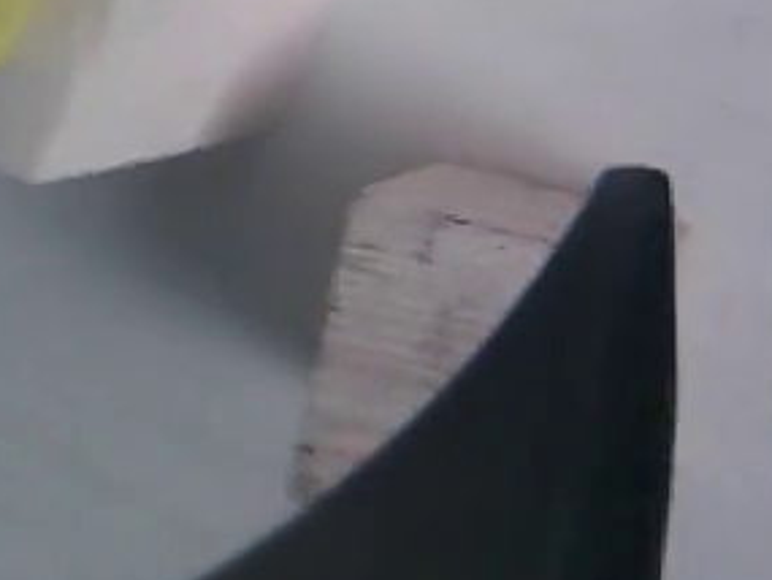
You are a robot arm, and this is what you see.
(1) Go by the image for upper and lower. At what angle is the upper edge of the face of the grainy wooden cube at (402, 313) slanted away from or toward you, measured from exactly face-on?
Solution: 12° toward me
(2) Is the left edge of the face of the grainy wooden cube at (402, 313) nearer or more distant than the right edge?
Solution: More distant
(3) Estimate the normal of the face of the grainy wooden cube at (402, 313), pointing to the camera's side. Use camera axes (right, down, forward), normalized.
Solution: [-0.30, 0.19, -0.94]
